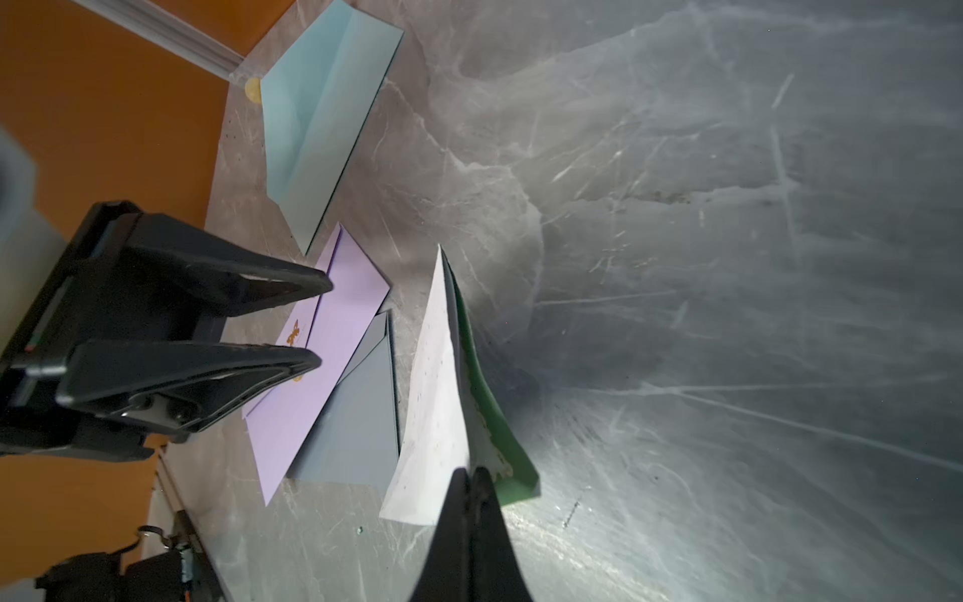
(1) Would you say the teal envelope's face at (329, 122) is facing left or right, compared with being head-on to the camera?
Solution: Left.
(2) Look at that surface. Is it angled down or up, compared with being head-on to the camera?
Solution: Up.
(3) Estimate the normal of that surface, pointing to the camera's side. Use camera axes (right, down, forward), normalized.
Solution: [-0.60, -0.11, -0.79]
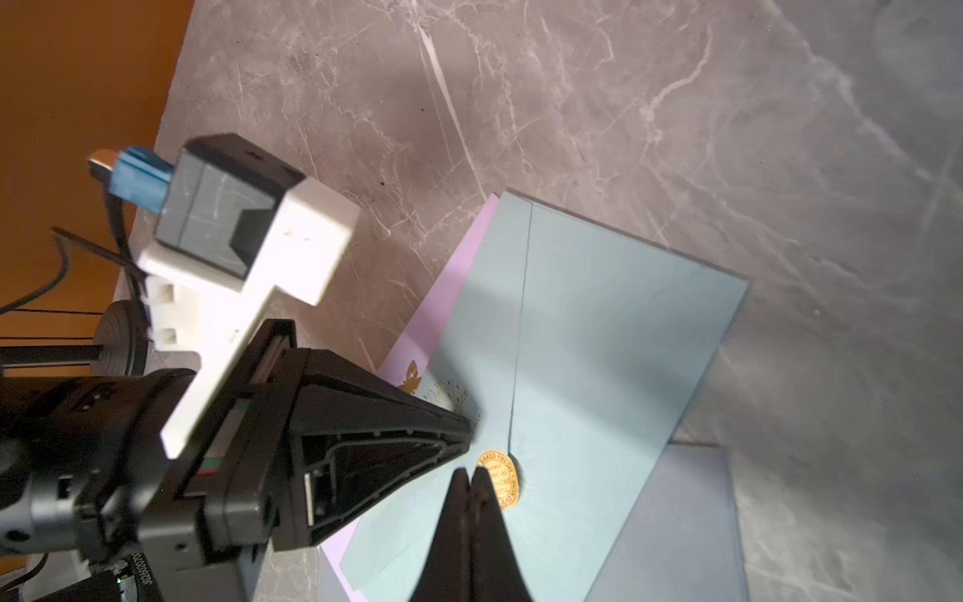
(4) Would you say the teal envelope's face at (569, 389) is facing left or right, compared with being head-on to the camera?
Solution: Left.
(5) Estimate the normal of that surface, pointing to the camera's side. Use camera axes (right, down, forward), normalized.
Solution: [-0.42, -0.12, -0.90]
